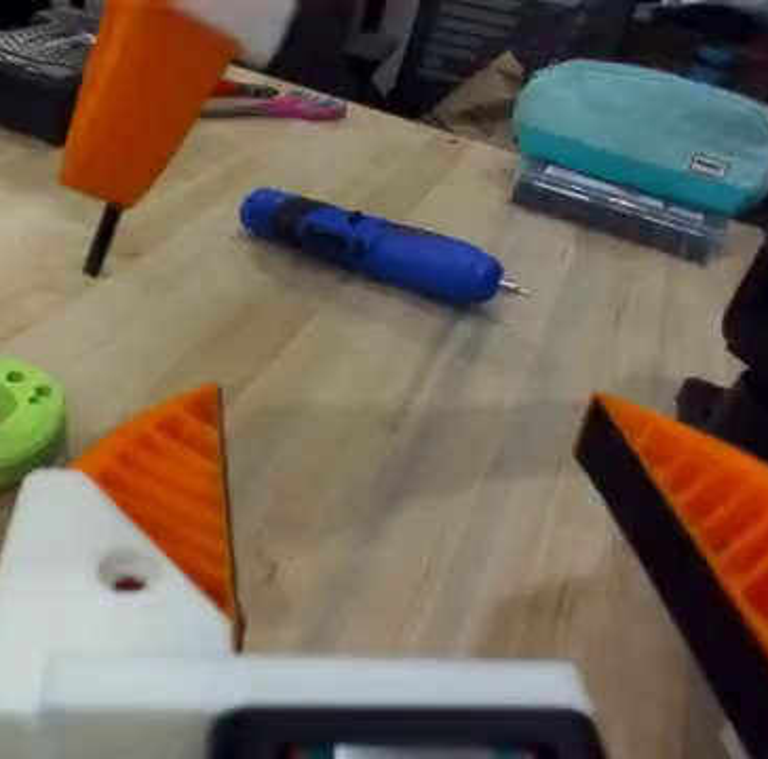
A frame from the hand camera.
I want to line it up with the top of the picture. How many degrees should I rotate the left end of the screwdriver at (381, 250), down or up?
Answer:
turn it down by 18°
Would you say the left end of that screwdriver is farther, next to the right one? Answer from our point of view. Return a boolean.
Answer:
true
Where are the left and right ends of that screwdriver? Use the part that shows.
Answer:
(241, 205) and (528, 296)
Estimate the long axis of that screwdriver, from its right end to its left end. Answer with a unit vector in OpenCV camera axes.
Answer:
x=-0.93, y=-0.35, z=0.08
